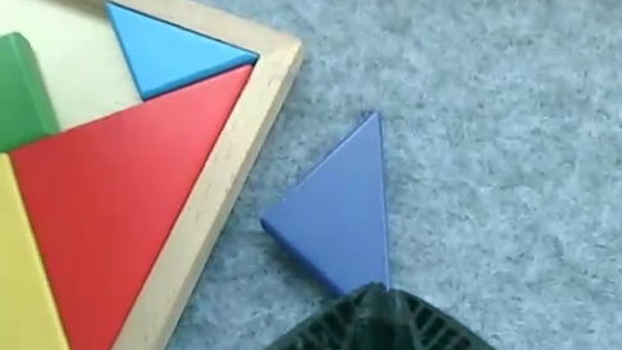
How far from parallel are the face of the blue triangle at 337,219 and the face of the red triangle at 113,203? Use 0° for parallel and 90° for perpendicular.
2°
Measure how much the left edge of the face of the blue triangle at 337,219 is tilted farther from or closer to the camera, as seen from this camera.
0°
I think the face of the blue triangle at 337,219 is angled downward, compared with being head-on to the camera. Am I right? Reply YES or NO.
NO
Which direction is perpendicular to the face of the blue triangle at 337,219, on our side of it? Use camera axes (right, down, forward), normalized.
x=-0.05, y=-0.32, z=-0.95
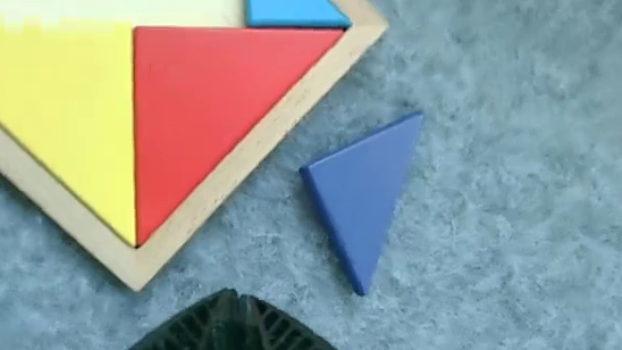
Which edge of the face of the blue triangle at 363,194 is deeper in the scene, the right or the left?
Right
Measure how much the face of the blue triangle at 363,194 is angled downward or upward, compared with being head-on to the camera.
2° up
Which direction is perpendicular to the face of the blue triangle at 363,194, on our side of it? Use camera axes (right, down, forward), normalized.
x=0.25, y=-0.08, z=-0.96
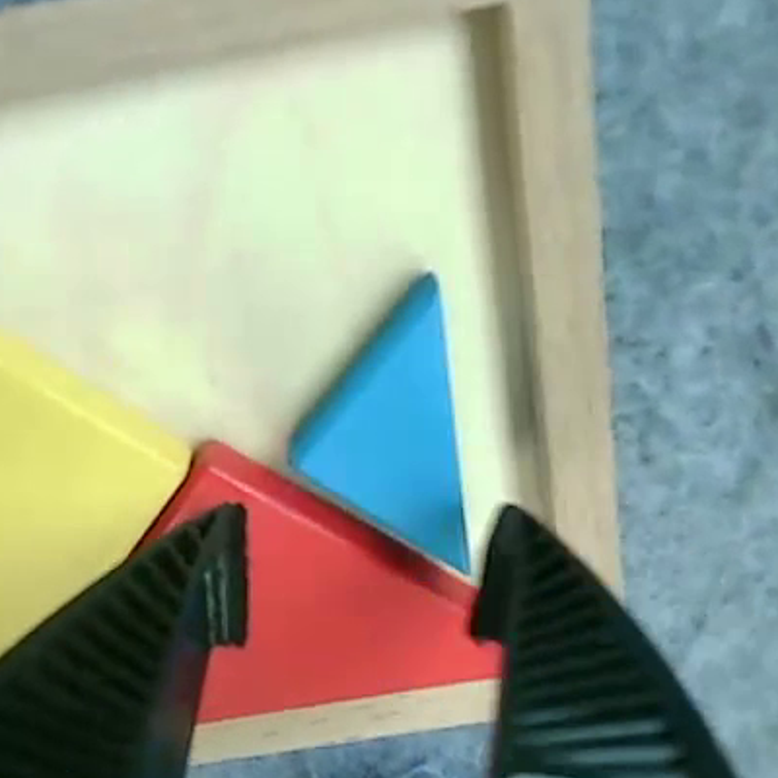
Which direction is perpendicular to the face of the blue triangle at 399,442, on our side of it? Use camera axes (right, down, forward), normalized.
x=0.16, y=0.40, z=-0.90
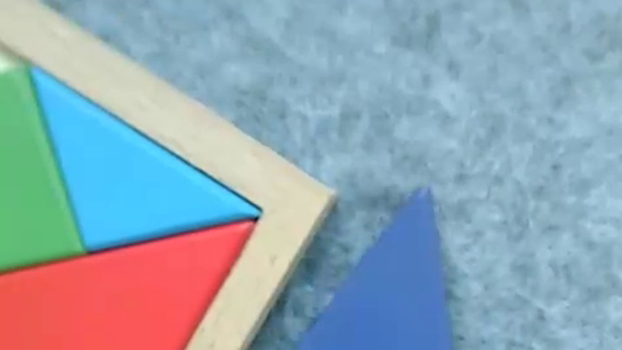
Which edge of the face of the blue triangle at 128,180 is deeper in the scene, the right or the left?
Left
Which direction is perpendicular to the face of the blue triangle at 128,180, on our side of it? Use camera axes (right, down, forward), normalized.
x=-0.20, y=-0.05, z=-0.98
